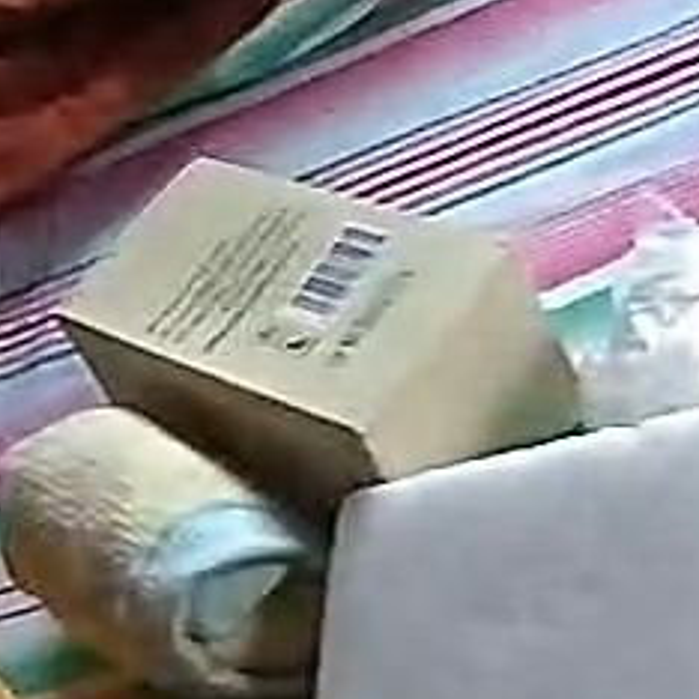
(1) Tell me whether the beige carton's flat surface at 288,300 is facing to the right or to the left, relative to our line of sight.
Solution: Left.
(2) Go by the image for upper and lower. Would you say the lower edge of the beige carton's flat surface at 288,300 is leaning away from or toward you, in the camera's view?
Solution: Toward.
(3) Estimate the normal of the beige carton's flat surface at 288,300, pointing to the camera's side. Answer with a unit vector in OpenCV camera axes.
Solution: [-0.40, -0.65, -0.64]
